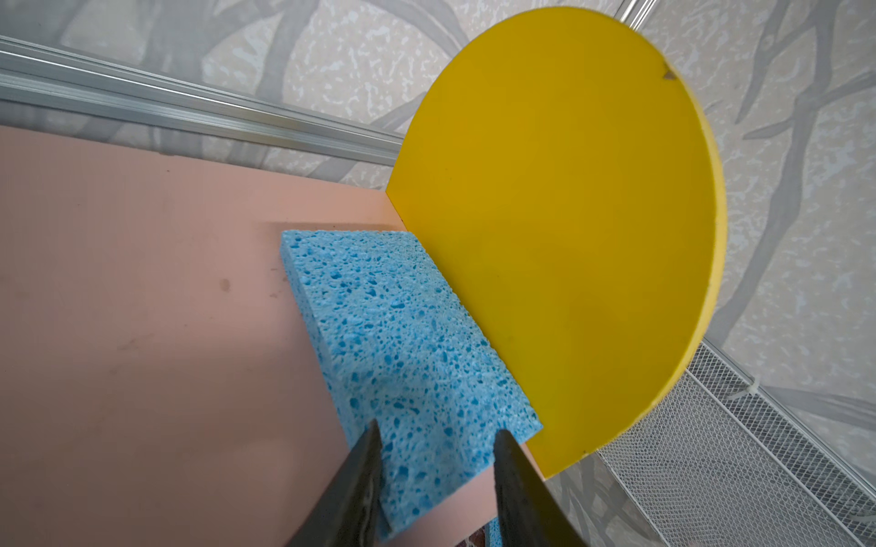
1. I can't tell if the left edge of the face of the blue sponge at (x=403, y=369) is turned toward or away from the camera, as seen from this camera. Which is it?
Toward
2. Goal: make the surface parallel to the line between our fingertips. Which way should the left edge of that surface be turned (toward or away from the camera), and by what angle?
Turn it 23 degrees away from the camera
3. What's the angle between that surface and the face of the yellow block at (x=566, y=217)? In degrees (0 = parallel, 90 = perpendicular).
88 degrees
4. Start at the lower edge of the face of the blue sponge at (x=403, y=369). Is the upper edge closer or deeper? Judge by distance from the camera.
Deeper
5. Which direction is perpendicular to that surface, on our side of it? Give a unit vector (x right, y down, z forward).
x=0.40, y=-0.69, z=-0.61
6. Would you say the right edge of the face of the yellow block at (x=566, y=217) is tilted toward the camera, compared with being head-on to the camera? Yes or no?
Yes
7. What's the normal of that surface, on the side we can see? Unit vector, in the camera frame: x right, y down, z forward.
x=-0.79, y=0.01, z=-0.61
